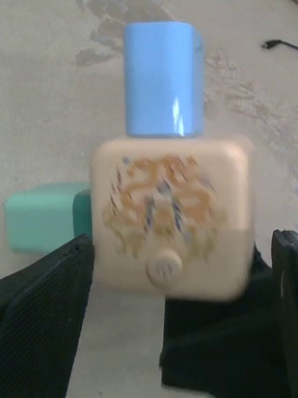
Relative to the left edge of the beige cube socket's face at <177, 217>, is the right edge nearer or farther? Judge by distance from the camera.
Nearer.
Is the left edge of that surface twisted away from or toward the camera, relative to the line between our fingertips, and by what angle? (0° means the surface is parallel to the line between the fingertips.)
Away by 6 deg.
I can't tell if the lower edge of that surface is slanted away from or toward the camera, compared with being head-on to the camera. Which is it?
Toward.
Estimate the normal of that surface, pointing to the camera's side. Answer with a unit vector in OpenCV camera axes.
[-0.23, -0.19, -0.96]
